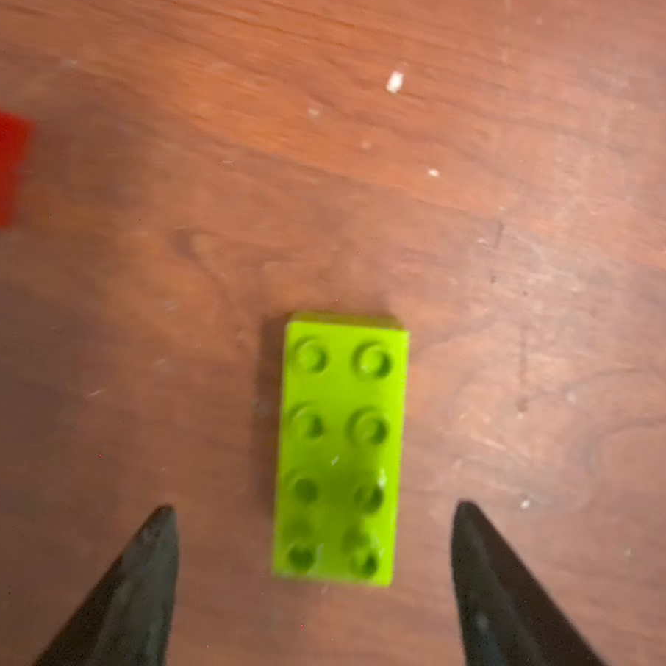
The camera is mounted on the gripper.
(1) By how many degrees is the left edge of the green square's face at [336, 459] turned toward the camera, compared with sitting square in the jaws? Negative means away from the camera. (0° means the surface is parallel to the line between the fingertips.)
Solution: -4
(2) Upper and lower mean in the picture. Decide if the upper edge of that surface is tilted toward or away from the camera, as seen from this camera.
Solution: Toward
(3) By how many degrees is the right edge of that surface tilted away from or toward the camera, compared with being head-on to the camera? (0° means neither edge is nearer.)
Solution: Toward by 3°
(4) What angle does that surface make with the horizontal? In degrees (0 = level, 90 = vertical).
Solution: 3°
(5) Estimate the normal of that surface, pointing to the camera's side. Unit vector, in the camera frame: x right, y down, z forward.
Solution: [-0.05, 0.16, -0.99]
